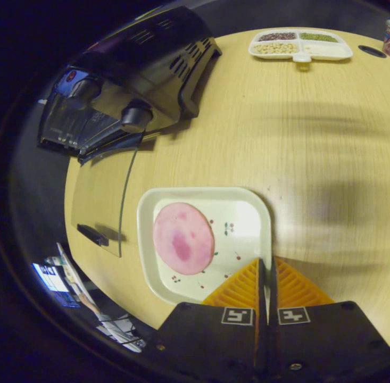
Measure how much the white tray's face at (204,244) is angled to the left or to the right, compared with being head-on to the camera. 28° left
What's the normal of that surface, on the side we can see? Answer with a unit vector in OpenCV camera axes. [-0.51, -0.08, -0.86]
